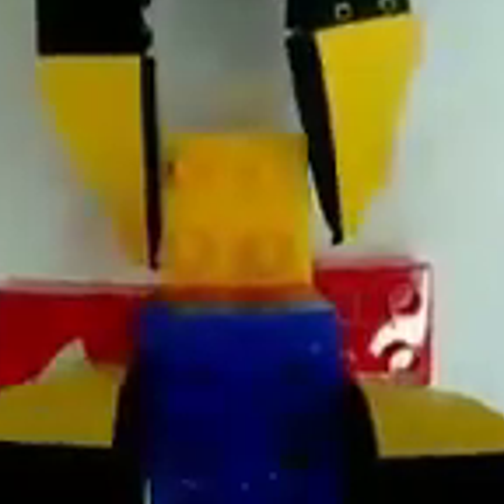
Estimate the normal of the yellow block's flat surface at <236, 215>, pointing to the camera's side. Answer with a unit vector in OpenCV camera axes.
[0.10, 0.10, -0.99]
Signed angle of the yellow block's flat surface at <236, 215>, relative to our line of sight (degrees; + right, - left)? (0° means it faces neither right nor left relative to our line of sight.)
4
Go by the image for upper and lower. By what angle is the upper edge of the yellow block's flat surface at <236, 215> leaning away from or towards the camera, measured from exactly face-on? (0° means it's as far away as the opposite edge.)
Towards by 3 degrees.
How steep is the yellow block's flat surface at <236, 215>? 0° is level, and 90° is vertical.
4 degrees.
